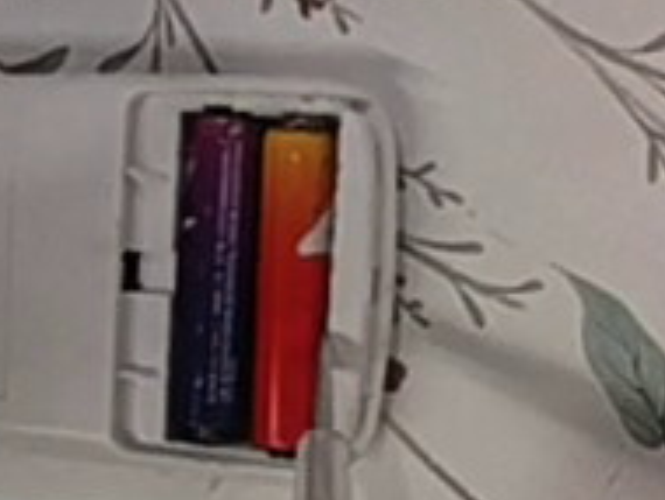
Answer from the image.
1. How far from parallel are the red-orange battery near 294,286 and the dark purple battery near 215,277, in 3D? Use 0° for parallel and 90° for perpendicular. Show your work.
Ends: upper 306,118; lower 283,453
Axis, lower to upper (right, down, forward): [0.07, -1.00, -0.01]
Other ends: upper 227,113; lower 204,443
Other axis, lower to upper: [0.08, -1.00, -0.03]
Result: 1°
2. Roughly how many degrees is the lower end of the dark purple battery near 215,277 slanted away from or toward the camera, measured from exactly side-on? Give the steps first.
Ends: lower 204,443; upper 227,113
Axis, upper to lower (right, down, forward): [-0.08, 1.00, 0.03]
Result: 4° away
